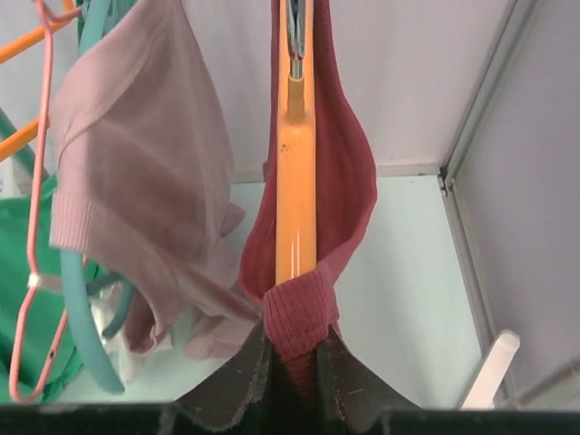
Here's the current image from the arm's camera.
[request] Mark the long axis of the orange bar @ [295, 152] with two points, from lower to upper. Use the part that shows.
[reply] [298, 283] and [292, 0]
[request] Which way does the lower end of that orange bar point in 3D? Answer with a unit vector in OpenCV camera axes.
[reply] x=0.02, y=0.96, z=-0.28
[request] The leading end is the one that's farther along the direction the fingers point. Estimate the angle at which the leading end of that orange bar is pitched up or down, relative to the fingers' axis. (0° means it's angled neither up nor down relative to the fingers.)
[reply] up by 30°
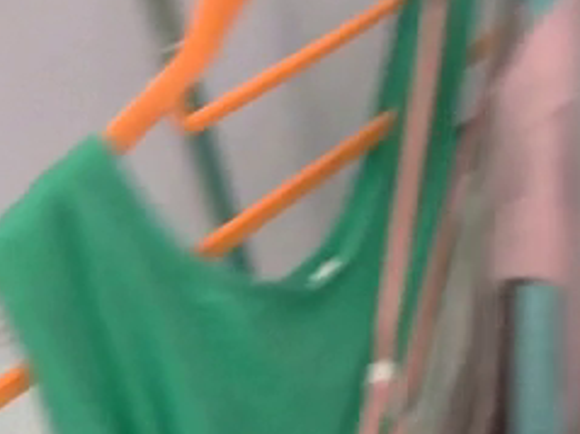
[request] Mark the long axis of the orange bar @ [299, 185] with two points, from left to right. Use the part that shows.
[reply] [203, 255] and [396, 115]
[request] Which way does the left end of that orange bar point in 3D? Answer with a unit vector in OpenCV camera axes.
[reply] x=-0.67, y=0.50, z=-0.55
